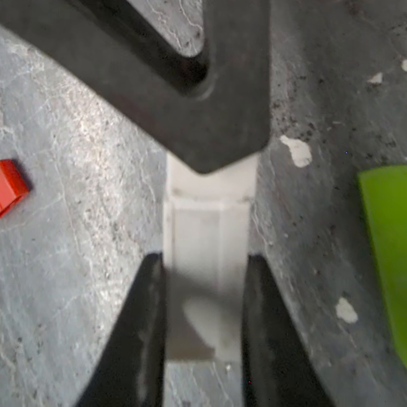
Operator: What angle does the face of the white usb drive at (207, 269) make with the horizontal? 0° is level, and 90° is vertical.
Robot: 21°.
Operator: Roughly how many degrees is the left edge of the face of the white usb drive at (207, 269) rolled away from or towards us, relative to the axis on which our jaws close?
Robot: 3° towards.
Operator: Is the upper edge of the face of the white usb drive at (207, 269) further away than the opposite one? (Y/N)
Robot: N
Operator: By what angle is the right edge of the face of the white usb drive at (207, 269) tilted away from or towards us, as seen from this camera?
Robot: 2° away.
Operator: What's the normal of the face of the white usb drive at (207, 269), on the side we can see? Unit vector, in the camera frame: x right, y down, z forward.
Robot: x=0.03, y=0.47, z=-0.88
